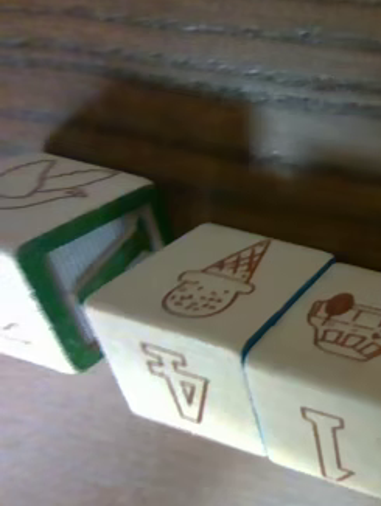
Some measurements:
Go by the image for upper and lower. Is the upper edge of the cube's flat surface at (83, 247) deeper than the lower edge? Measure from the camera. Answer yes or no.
no
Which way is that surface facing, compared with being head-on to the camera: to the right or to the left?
right
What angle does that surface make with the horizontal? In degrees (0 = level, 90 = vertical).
89 degrees
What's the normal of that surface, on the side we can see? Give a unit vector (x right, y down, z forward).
[0.71, 0.18, -0.68]
